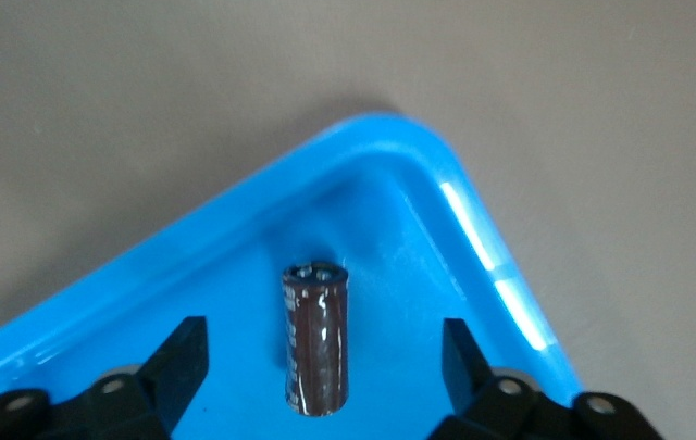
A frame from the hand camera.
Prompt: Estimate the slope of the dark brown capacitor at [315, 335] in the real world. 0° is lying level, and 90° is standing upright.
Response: 0 deg.

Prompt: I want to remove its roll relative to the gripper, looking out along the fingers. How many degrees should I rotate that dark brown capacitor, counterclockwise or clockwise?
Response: Turn it clockwise by 1 deg.

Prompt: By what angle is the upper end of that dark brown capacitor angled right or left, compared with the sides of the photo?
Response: Left by 3 deg.

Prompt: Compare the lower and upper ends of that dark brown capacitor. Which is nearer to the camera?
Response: The upper end.

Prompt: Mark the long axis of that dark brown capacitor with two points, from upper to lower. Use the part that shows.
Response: [312, 262] and [319, 415]

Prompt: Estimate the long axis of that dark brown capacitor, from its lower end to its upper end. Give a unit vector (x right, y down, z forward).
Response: (-0.03, -0.97, -0.22)

